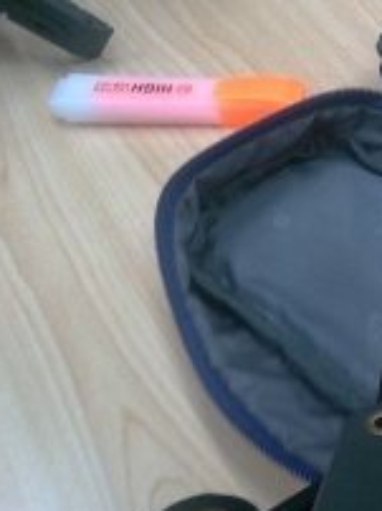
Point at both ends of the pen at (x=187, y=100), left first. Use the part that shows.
(x=49, y=100) and (x=306, y=100)
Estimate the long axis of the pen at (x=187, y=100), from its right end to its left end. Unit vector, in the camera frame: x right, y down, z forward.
(-0.91, 0.01, 0.42)
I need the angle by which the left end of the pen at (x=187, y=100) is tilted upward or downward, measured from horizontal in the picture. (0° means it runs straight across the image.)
0°
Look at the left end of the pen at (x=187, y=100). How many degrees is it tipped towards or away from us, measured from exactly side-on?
25° away
